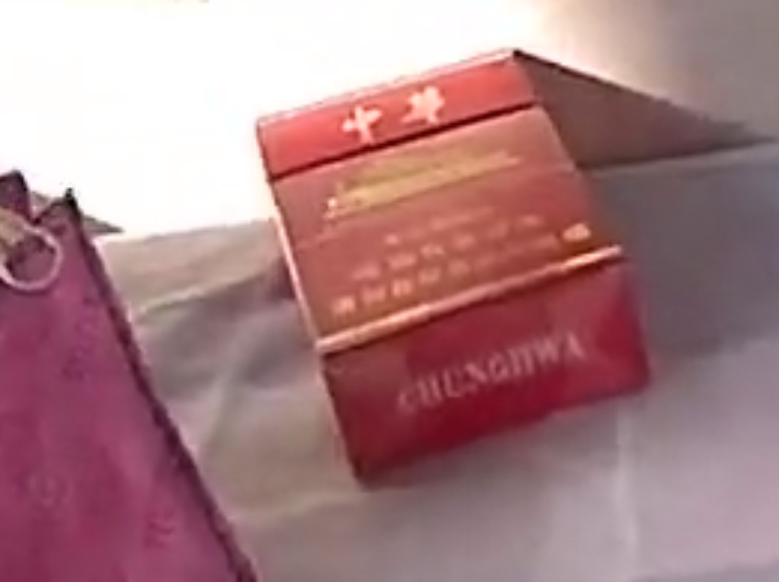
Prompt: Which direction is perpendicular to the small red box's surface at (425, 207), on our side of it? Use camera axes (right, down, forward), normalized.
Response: [-0.22, -0.85, -0.48]

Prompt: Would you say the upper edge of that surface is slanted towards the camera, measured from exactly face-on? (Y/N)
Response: N

